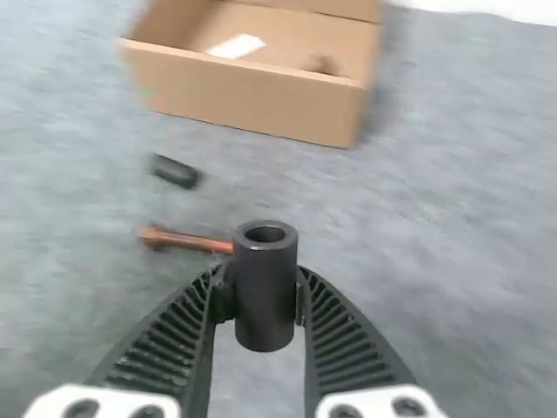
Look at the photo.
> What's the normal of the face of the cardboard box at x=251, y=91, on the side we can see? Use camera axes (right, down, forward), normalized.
(-0.31, 0.81, -0.50)
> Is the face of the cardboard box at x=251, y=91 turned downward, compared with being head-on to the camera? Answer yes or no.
yes
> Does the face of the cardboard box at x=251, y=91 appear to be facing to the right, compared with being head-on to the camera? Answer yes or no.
no
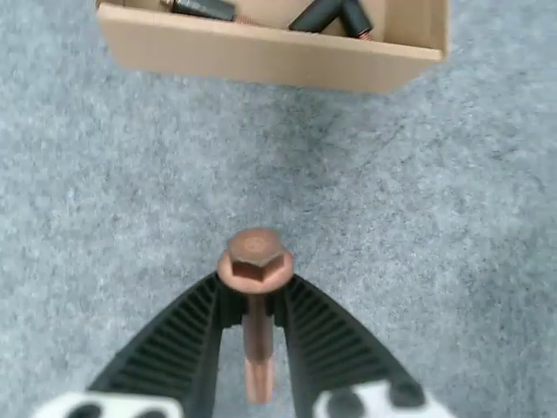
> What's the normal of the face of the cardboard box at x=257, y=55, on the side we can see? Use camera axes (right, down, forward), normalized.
(-0.04, 1.00, -0.03)
